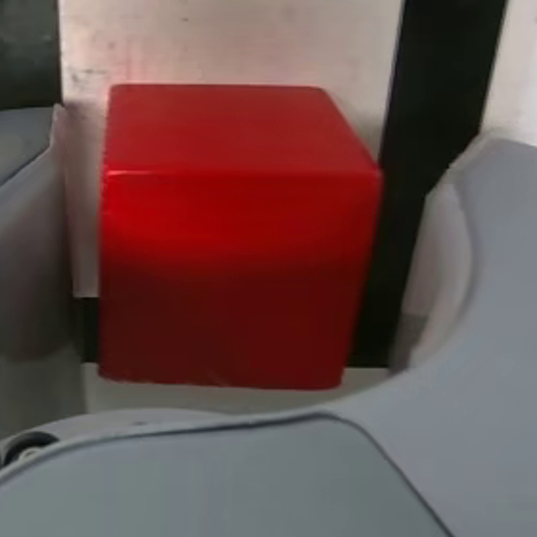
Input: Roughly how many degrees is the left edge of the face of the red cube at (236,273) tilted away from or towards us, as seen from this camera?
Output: towards by 8 deg
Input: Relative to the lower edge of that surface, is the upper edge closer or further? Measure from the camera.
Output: closer
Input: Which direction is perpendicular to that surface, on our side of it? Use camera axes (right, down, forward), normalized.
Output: (0.16, 0.46, -0.87)
